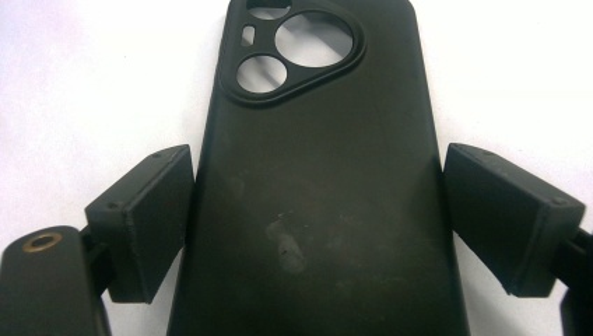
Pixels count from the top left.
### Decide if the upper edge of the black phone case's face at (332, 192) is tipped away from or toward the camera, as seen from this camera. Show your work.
Normal (right, down, forward): x=0.01, y=-0.43, z=-0.90
Result: Away from the camera.

